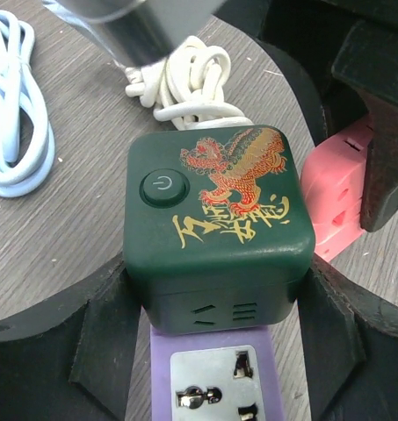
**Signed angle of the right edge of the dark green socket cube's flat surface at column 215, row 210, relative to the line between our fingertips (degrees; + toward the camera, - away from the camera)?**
2

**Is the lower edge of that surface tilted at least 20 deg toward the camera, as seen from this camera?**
yes

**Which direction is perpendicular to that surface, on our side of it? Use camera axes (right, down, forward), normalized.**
(-0.09, -0.54, -0.84)

